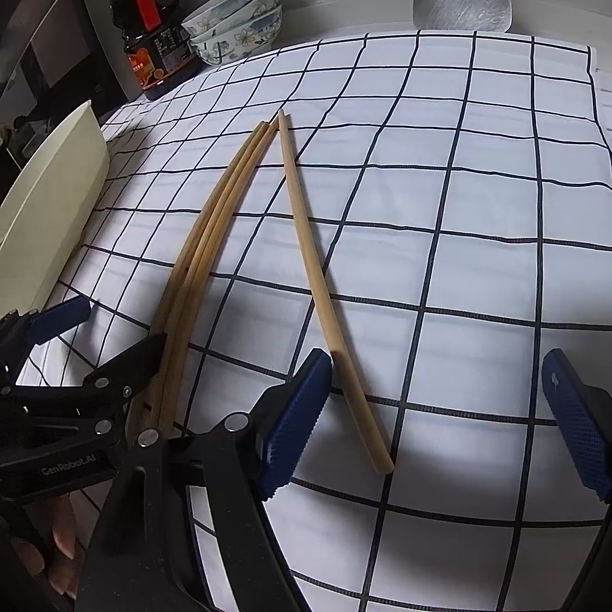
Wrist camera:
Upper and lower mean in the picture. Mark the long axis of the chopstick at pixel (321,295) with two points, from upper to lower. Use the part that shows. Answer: (280,109) and (387,474)
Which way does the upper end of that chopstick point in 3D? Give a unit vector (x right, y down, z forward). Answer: (-0.22, -0.83, 0.52)
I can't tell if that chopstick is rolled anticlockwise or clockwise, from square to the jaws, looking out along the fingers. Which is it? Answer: Anticlockwise.
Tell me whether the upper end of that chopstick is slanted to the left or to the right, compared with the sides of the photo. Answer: Left.
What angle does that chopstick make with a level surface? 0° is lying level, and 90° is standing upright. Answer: 0 deg.
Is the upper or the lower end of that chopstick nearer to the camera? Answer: Lower.
